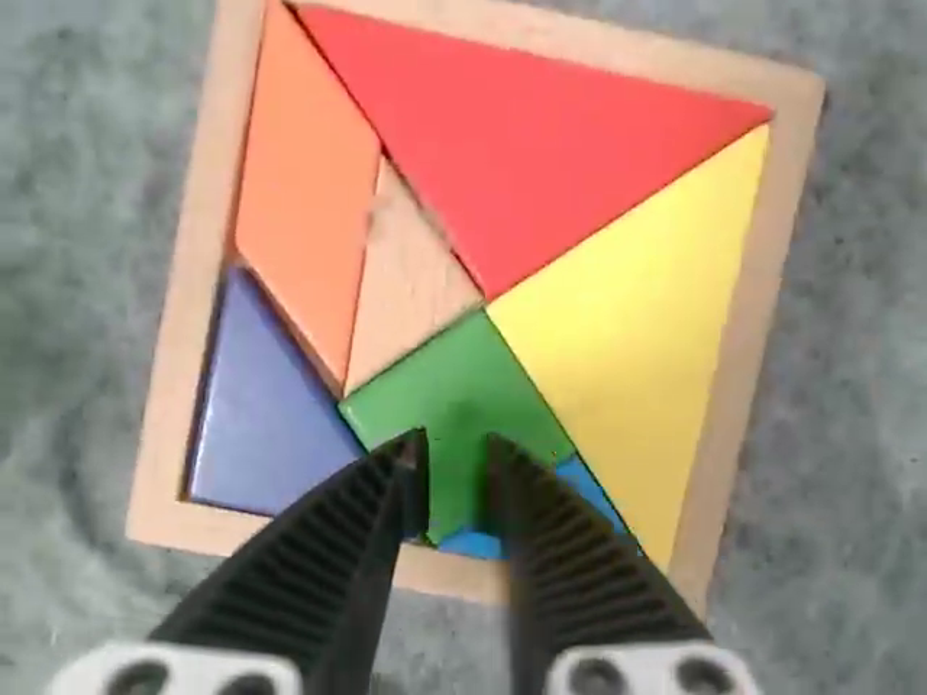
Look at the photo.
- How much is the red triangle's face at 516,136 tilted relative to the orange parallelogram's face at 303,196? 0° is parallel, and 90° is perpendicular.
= 1°
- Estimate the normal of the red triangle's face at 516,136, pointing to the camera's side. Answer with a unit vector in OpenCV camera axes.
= (0.01, 0.05, -1.00)
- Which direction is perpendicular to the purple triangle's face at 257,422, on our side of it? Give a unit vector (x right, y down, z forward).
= (0.02, 0.04, -1.00)
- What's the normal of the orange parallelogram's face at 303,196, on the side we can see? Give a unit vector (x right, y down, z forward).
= (0.01, 0.07, -1.00)
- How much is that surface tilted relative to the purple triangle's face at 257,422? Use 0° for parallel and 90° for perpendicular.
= 2°
